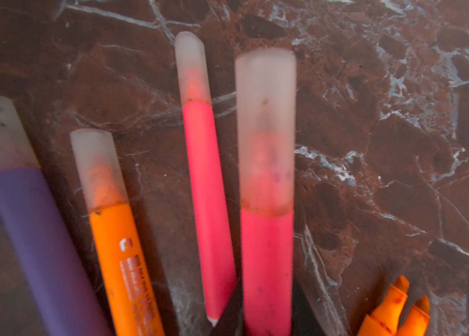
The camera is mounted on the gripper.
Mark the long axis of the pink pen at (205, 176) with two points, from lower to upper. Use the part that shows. (225, 321) and (186, 31)
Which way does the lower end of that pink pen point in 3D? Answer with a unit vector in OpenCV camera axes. (0.16, 0.98, -0.15)
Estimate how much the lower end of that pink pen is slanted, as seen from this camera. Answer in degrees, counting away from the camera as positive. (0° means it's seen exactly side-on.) -11
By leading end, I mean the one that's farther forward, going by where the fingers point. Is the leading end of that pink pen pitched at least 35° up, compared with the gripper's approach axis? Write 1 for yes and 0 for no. 1
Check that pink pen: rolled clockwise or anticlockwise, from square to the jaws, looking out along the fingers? Anticlockwise
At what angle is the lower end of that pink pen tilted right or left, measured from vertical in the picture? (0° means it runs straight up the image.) 8° right
